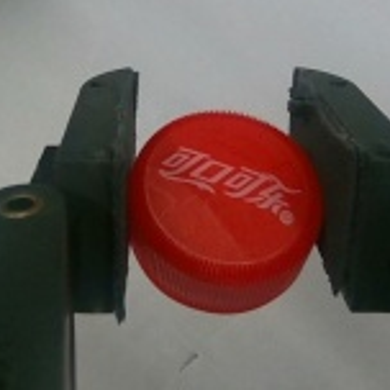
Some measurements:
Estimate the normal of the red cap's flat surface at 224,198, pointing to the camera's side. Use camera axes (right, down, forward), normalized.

(0.12, -0.42, -0.90)

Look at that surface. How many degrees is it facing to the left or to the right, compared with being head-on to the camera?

right by 10 deg

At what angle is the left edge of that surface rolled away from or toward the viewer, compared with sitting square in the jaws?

toward by 3 deg

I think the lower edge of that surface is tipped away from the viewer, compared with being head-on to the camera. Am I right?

no

